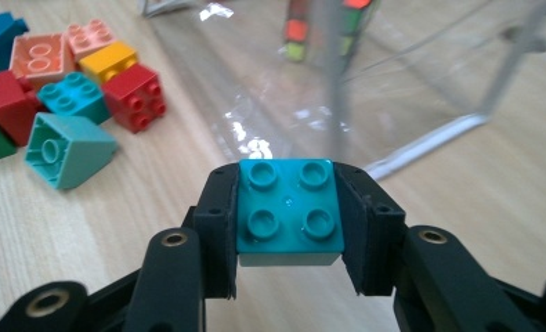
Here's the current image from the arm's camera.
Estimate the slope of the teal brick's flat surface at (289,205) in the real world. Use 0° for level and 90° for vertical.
4°
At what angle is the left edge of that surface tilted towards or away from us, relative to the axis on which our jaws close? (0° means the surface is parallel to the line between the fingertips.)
0°
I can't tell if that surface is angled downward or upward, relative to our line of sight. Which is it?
up
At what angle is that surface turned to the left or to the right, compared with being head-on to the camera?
6° right
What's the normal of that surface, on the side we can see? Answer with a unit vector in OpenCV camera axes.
(0.05, -0.53, -0.85)
